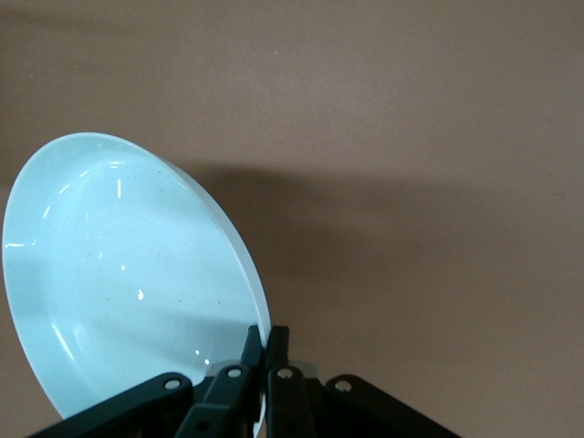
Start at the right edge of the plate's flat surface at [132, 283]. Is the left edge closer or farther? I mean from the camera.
Farther
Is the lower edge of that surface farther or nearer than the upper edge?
Farther
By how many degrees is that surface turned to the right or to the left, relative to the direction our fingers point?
15 deg left
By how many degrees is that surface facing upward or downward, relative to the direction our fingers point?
7 deg down
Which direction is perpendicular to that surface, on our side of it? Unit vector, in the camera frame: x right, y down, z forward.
(-0.25, 0.23, -0.94)
